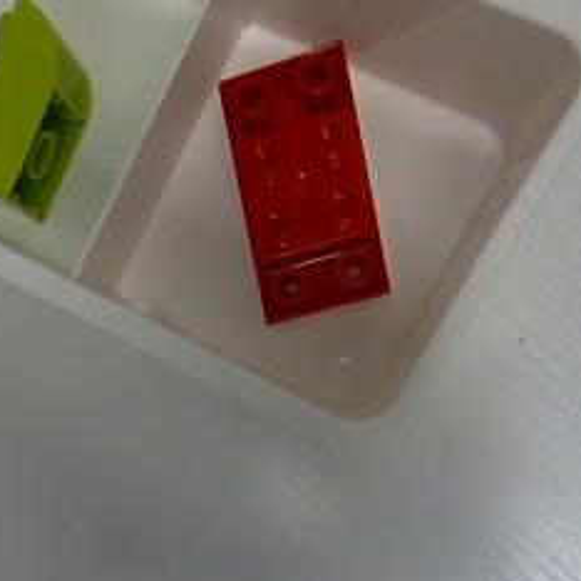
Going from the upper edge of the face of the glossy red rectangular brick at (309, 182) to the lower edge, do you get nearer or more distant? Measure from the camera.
nearer
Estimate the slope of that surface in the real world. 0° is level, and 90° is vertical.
2°
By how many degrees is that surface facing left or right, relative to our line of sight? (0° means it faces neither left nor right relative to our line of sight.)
5° left
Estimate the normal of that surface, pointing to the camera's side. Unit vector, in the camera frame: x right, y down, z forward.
(-0.09, -0.12, -0.99)
